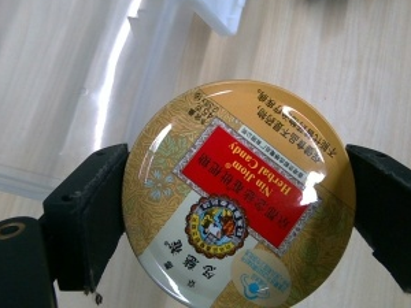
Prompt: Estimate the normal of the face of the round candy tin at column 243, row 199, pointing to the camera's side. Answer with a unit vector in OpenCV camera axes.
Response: [0.02, -0.04, -1.00]

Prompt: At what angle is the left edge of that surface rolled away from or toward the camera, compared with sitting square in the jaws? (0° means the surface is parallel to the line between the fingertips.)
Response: 2° toward.

